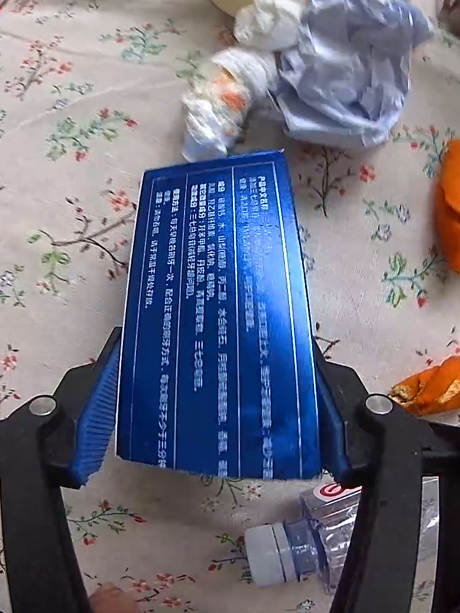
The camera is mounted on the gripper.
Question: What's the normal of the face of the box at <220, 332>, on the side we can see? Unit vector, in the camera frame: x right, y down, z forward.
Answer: x=-0.23, y=-0.30, z=-0.93

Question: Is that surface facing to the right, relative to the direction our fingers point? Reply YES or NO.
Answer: NO

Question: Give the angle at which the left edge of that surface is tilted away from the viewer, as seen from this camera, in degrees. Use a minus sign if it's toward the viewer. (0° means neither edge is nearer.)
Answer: 15

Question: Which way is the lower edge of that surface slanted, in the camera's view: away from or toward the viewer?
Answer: toward the viewer

